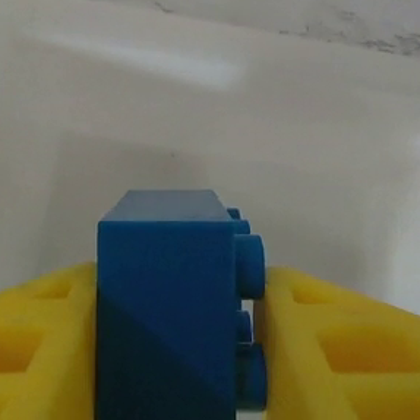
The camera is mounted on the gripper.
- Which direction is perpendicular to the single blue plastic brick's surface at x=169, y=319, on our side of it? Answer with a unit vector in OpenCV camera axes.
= (0.06, 0.10, -0.99)
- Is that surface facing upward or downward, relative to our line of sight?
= down
